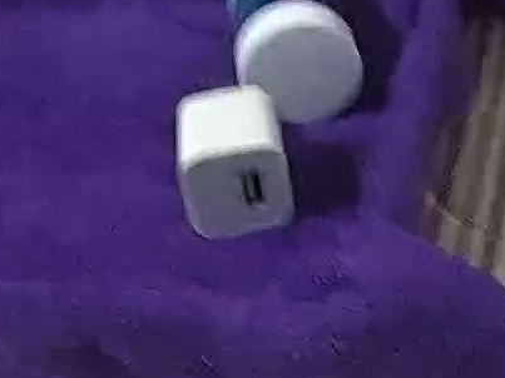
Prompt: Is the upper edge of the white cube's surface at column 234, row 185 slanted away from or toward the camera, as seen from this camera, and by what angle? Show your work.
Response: Normal (right, down, forward): x=0.06, y=0.59, z=-0.81
Result: 36° toward the camera

